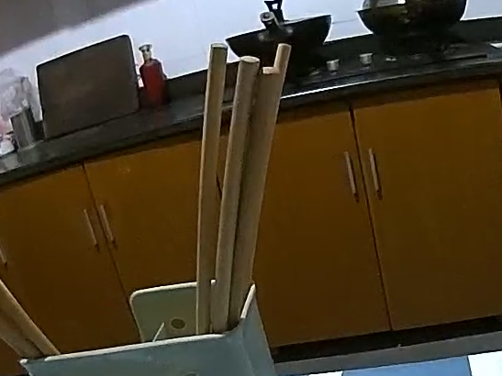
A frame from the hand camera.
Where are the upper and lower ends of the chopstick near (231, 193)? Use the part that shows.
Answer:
(250, 56) and (218, 331)
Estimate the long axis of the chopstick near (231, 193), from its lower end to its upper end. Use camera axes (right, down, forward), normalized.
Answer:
(0.11, -0.88, -0.47)
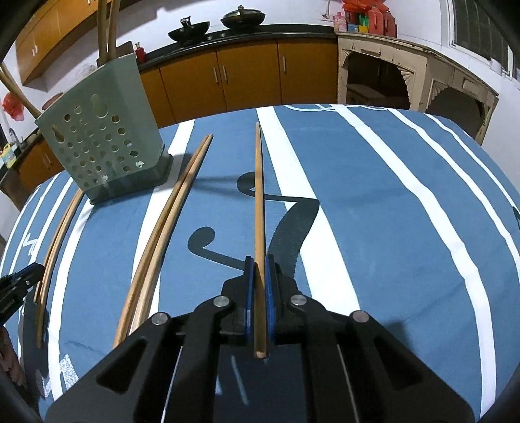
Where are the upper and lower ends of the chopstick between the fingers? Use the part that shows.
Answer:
(258, 122) and (260, 358)
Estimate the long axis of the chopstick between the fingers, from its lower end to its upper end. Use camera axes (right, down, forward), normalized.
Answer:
(-0.01, -0.75, 0.66)
